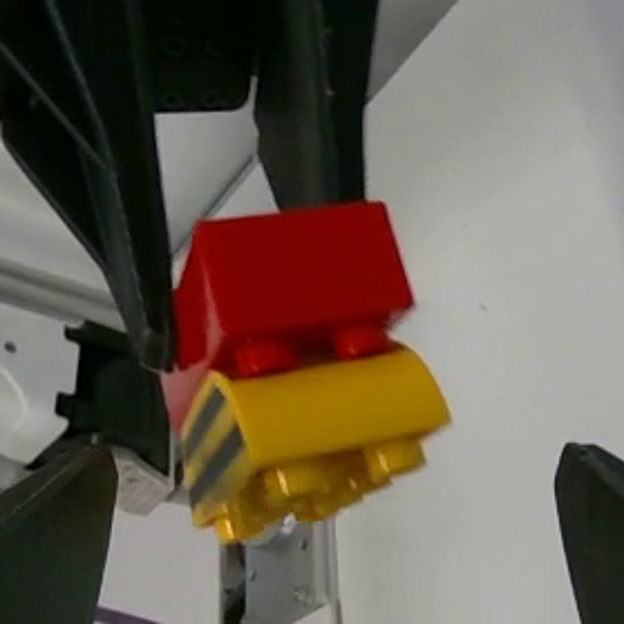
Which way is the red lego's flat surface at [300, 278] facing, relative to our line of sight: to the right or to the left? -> to the right
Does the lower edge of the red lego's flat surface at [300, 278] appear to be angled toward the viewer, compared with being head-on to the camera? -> yes
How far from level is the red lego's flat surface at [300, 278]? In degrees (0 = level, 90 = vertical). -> 69°
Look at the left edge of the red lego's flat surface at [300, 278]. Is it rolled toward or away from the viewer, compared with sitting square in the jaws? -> toward the viewer
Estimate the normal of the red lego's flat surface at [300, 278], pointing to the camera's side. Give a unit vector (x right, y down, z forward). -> x=0.20, y=-0.40, z=-0.90
